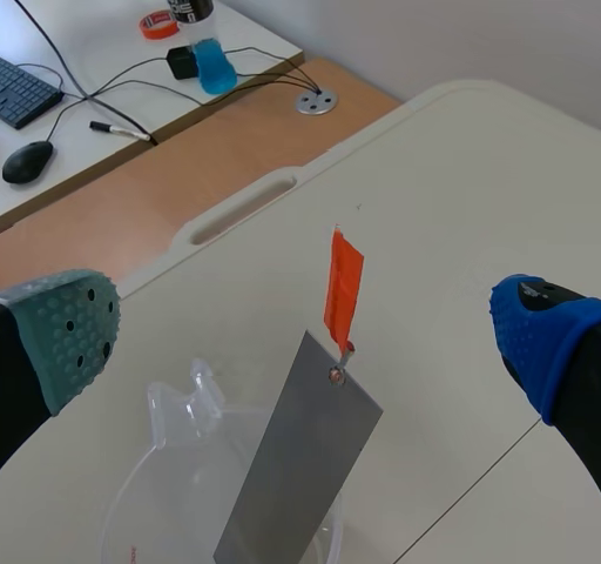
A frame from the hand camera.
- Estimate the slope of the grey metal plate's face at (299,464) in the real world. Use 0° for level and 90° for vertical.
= 50°
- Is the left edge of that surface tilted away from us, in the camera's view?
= Yes
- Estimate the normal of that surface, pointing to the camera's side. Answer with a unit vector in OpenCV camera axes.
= x=-0.76, y=0.06, z=-0.65
